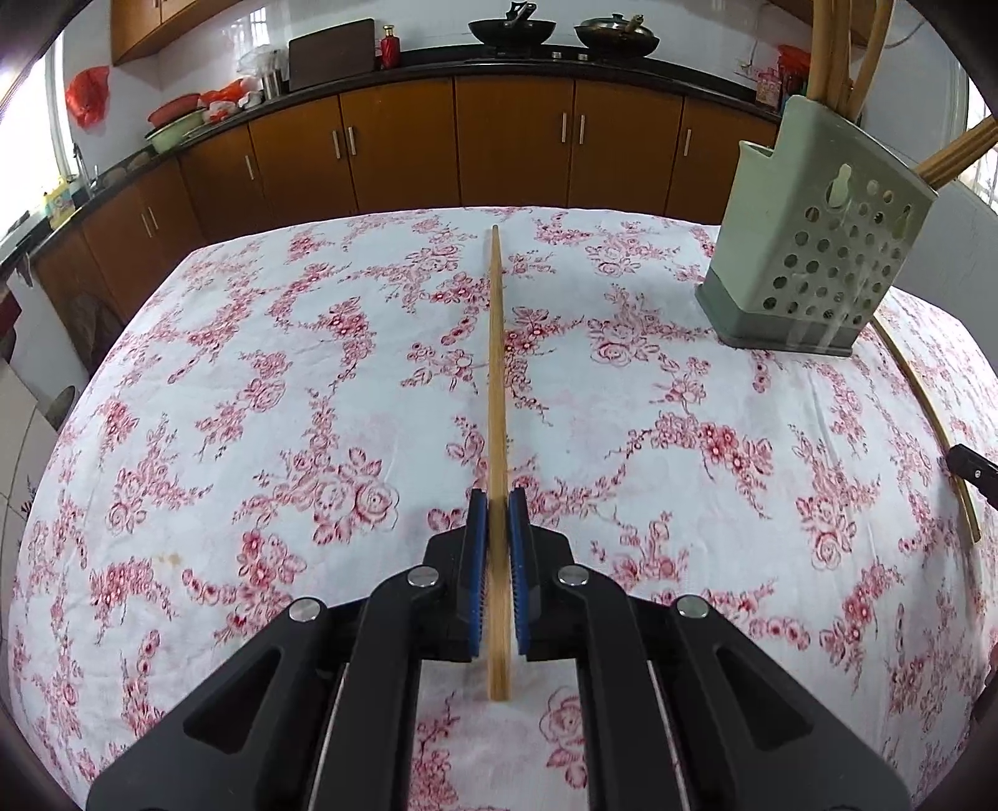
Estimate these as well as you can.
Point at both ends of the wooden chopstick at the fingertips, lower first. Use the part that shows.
(501, 700) and (495, 225)
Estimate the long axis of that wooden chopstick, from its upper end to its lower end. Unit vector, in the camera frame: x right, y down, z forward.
[0.01, 0.79, -0.61]
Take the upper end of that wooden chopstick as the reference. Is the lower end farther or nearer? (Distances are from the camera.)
Nearer.
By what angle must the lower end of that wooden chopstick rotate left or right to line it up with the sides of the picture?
Turn it 1 degree left.
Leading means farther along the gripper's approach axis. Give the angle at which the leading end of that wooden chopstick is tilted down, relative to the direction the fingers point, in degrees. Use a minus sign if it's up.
-37
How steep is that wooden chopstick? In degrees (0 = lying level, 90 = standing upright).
0 degrees.
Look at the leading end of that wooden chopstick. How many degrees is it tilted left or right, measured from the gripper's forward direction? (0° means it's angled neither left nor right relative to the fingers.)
1 degree left.
